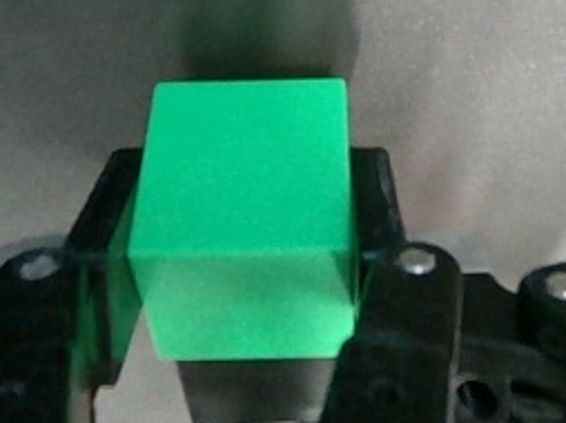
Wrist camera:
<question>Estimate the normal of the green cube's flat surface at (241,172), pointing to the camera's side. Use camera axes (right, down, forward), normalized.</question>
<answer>(-0.01, -0.58, -0.81)</answer>
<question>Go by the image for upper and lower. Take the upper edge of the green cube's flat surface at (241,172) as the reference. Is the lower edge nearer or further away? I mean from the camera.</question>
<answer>nearer</answer>
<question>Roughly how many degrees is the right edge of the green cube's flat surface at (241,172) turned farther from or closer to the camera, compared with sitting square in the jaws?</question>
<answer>1 degree farther from the camera</answer>
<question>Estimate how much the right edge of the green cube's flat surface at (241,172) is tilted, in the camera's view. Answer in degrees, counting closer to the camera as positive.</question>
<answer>3</answer>
